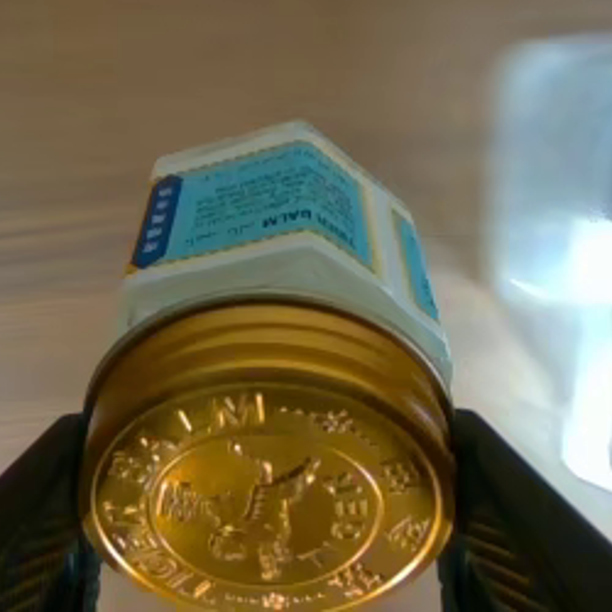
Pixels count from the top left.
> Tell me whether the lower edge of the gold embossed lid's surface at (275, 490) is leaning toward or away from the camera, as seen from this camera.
Away.
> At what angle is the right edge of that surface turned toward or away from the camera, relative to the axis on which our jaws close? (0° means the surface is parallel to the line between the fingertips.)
2 degrees toward.
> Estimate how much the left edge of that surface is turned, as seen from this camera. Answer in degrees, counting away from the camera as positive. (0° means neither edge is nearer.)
3
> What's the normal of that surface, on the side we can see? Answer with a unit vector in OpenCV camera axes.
[0.00, 0.50, -0.86]
